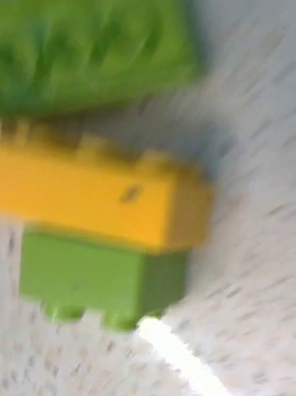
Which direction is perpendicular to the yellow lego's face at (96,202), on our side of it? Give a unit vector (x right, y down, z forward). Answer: (-0.43, -0.04, -0.90)
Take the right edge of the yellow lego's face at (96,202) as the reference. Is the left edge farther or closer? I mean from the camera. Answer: Farther.
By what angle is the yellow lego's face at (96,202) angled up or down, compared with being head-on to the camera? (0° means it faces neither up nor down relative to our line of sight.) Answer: Up by 2 degrees.
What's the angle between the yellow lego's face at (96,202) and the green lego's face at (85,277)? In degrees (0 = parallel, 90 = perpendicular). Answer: 2 degrees.
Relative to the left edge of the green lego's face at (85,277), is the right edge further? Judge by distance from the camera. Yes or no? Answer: No.
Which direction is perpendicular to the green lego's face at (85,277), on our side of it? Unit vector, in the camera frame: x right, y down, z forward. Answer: (-0.44, -0.01, -0.90)
